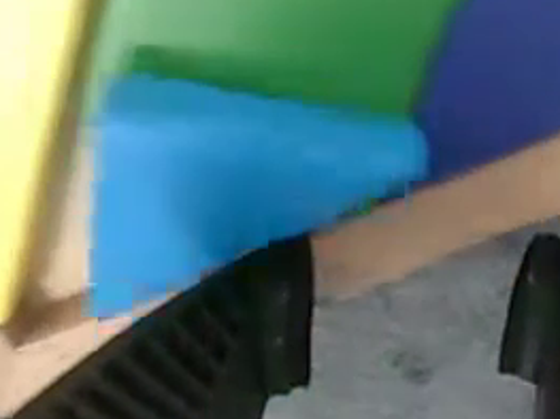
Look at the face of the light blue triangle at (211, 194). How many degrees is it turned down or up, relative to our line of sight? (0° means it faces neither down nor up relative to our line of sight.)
down by 40°
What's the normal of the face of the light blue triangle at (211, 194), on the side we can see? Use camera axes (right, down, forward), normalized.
(-0.06, 0.65, -0.75)
